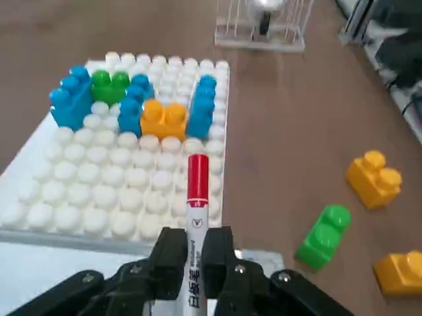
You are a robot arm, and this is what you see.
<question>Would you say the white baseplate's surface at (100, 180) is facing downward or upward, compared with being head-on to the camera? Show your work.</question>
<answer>Normal (right, down, forward): [0.04, -0.65, -0.76]
Result: up</answer>
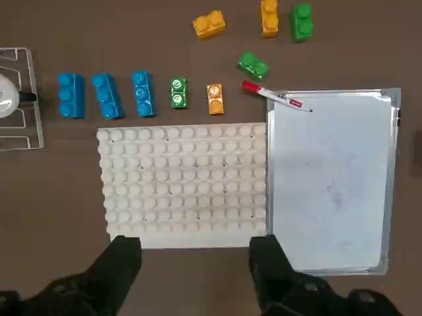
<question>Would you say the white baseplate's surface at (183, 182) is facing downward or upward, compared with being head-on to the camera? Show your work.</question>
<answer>Normal (right, down, forward): [-0.04, 0.14, -0.99]
Result: down</answer>
